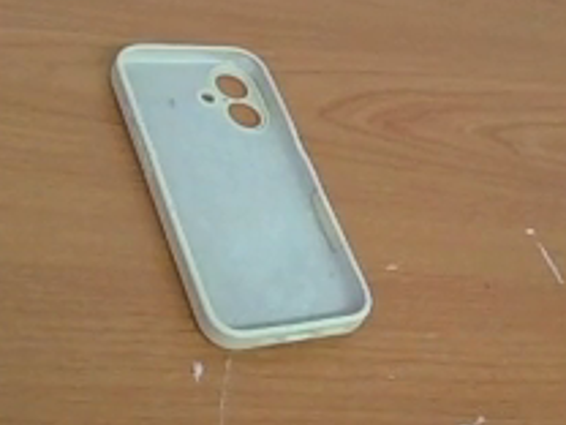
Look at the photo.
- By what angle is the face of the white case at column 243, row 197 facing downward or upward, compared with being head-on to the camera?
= Up by 40°.
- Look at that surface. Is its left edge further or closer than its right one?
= Closer.
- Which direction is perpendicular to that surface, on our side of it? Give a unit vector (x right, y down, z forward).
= x=0.39, y=-0.60, z=-0.70
